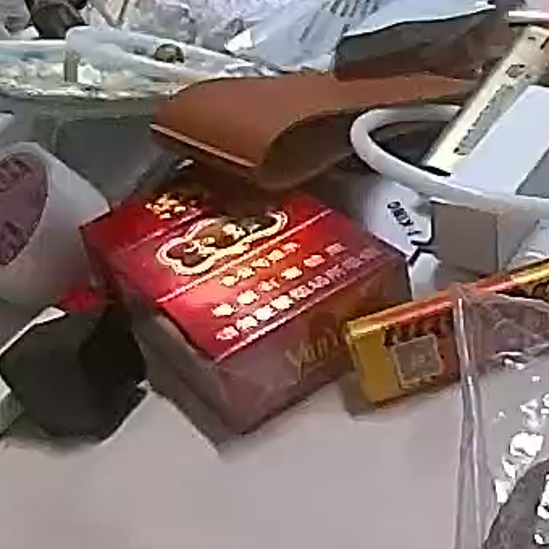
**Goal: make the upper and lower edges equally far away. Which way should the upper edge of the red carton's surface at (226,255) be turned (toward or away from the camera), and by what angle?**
Turn it 58 degrees toward the camera

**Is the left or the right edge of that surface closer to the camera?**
The right edge

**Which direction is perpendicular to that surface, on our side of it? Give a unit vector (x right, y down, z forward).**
(-0.21, -0.81, -0.54)

